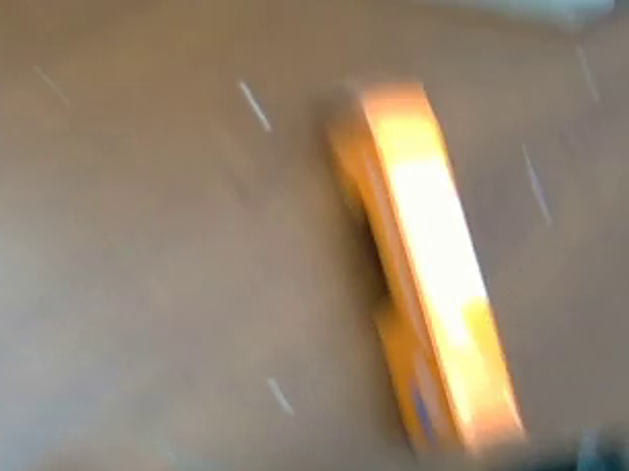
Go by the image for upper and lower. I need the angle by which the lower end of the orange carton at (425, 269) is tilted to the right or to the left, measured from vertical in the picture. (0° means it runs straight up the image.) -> 14 degrees to the right
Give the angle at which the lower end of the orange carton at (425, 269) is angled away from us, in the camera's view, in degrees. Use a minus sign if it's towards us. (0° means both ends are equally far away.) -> -5
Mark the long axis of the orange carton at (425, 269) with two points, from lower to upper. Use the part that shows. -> (468, 450) and (379, 83)
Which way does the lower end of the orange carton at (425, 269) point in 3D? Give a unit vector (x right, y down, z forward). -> x=0.25, y=0.95, z=-0.16
